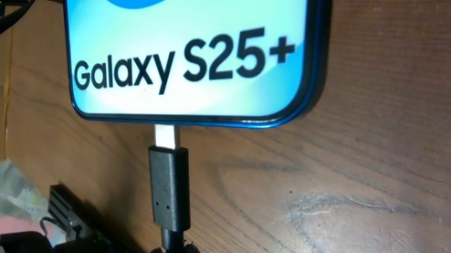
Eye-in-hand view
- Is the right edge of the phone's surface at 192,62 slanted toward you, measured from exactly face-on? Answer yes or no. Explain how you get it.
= Normal (right, down, forward): (-0.40, 0.11, -0.91)
Result: Yes
